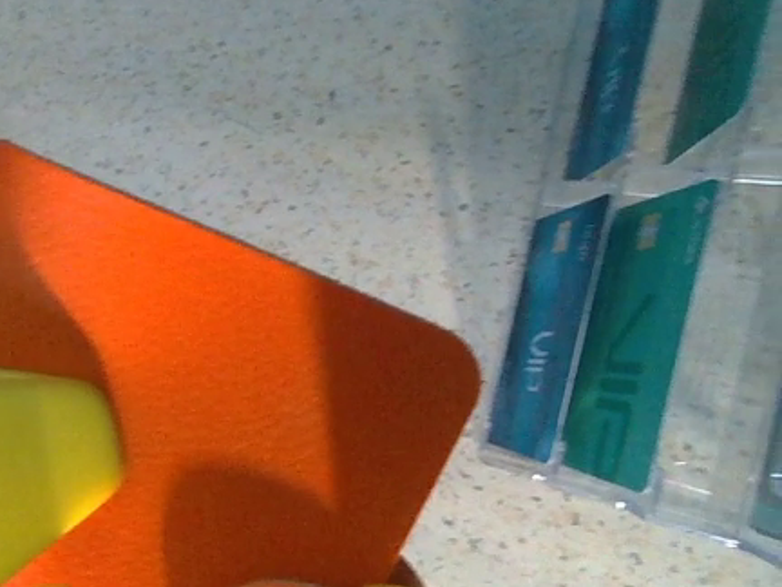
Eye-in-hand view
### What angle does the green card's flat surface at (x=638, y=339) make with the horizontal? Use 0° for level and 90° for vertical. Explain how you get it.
Normal (right, down, forward): x=-0.94, y=-0.24, z=-0.26
Up: x=-0.25, y=-0.16, z=-0.95
Result: 59°.

